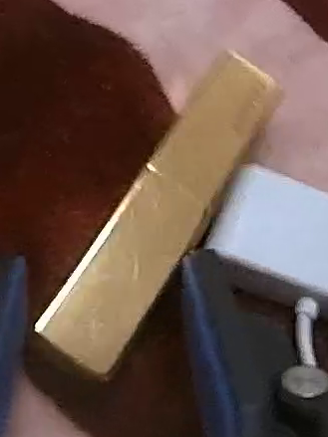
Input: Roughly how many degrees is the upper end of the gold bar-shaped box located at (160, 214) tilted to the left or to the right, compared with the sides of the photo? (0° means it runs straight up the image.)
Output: right by 32 degrees
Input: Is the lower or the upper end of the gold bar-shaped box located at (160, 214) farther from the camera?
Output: upper
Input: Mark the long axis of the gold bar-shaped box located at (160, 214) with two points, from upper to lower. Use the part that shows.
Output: (251, 63) and (64, 361)
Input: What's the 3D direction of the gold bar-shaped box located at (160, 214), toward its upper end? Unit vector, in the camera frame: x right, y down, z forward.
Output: [0.46, -0.74, 0.49]
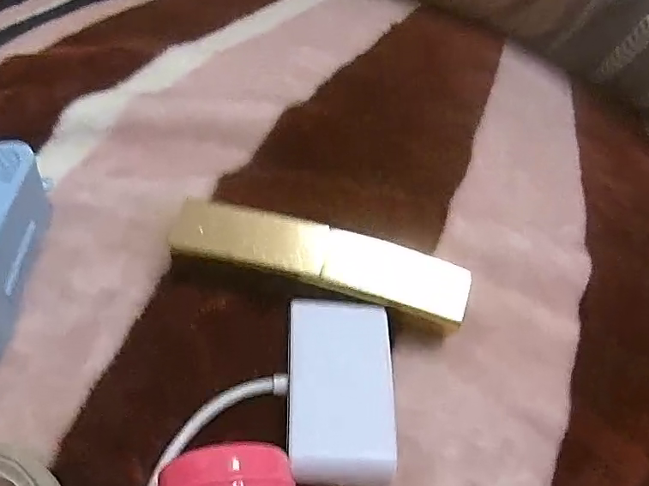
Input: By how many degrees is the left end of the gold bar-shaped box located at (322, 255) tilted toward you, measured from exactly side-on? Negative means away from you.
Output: 0
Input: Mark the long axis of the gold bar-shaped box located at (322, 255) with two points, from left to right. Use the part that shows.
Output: (174, 217) and (466, 307)
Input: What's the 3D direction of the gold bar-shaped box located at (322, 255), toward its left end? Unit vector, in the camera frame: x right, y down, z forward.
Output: [-0.96, -0.29, 0.01]
